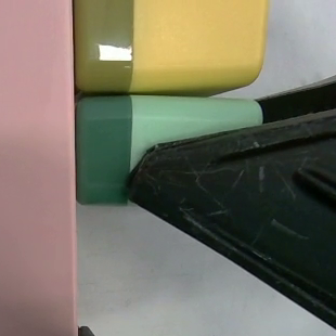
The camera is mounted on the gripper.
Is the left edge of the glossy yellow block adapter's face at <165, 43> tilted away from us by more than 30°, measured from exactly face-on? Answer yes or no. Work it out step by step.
Normal (right, down, forward): x=0.31, y=0.12, z=-0.94
Result: no
